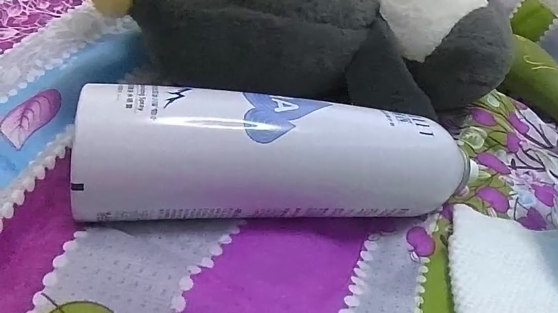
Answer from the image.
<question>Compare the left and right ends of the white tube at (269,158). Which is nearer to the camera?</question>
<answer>Left.</answer>
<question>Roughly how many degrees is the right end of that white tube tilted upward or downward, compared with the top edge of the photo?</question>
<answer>Down by 4 degrees.</answer>
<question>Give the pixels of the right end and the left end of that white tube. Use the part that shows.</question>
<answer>(473,179) and (71,151)</answer>
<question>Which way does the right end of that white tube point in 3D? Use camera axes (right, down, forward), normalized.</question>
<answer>[0.94, 0.09, 0.33]</answer>
